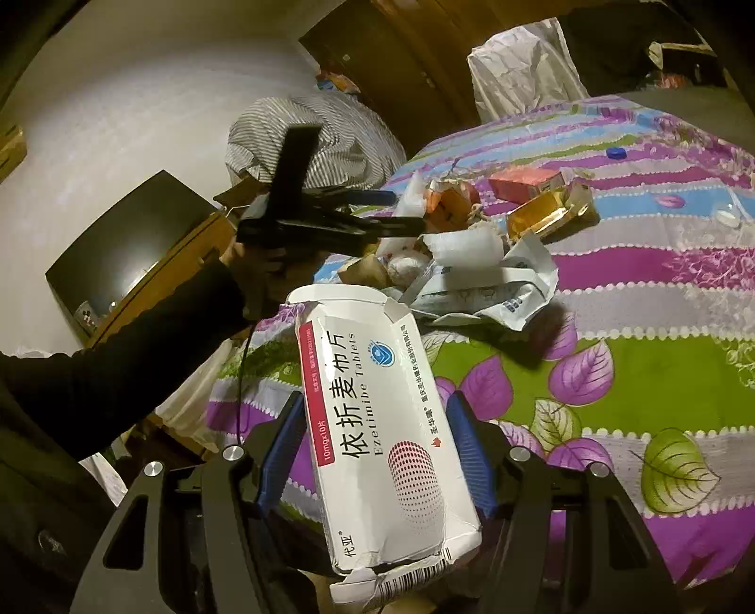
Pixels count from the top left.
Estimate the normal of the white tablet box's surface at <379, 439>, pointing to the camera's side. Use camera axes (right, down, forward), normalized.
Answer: x=0.37, y=-0.70, z=-0.61
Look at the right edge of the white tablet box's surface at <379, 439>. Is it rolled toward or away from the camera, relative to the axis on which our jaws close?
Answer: away
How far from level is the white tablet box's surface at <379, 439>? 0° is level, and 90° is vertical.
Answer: 51 degrees
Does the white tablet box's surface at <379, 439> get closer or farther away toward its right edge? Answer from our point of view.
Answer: farther away
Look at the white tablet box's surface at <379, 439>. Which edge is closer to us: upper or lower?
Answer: lower
